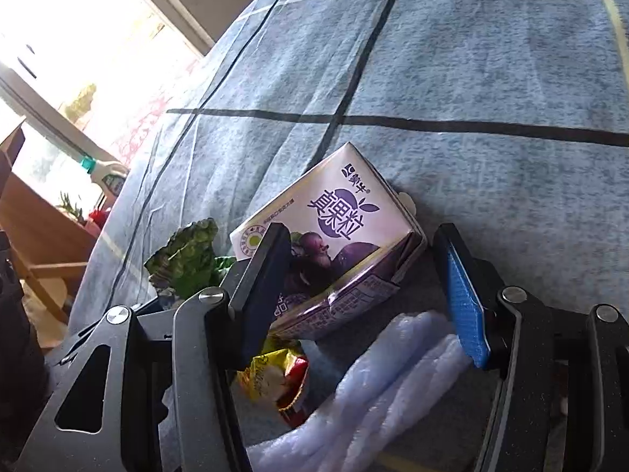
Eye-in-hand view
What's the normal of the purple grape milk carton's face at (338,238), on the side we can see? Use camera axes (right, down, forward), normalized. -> [-0.48, -0.24, -0.84]
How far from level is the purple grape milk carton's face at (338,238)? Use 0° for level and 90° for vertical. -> 6 deg.
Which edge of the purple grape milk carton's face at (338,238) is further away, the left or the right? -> The left edge.
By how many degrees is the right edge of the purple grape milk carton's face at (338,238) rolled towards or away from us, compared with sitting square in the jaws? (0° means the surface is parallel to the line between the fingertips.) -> 22 deg towards us.
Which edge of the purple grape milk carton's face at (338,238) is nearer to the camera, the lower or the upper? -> The lower edge.
